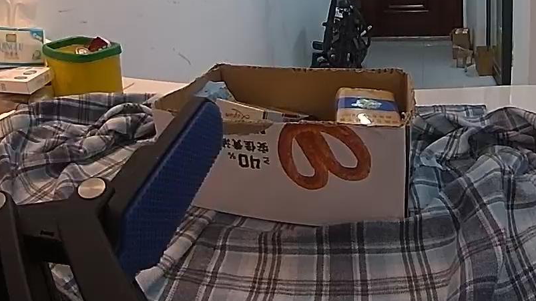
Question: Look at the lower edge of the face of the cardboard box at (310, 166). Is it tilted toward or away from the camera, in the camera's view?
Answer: Away

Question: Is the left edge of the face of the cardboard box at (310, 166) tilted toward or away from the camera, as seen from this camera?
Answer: Away

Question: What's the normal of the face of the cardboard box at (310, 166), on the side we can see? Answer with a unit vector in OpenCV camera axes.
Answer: [-0.38, 0.43, -0.82]

